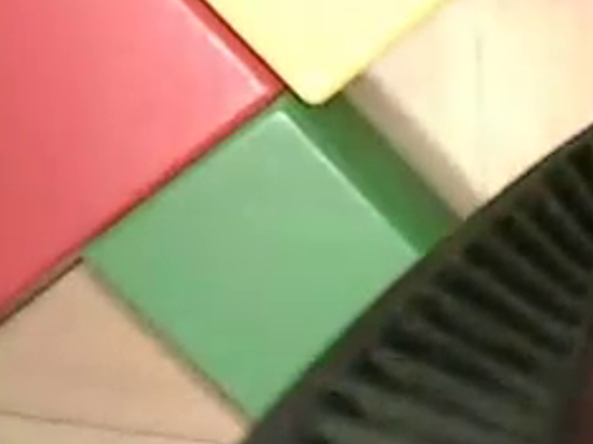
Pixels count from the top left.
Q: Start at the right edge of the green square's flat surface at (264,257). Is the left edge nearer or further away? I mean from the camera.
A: Further away
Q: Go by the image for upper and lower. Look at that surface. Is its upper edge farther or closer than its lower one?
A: Closer
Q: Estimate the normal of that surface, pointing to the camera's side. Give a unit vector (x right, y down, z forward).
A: (-0.34, 0.52, -0.78)
